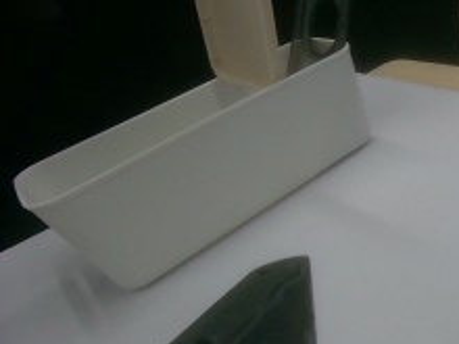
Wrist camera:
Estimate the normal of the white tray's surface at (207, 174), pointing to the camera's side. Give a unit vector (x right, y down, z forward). x=0.36, y=0.26, z=-0.90
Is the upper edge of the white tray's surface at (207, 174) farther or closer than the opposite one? Closer.
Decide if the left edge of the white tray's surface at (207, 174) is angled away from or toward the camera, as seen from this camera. Toward the camera.
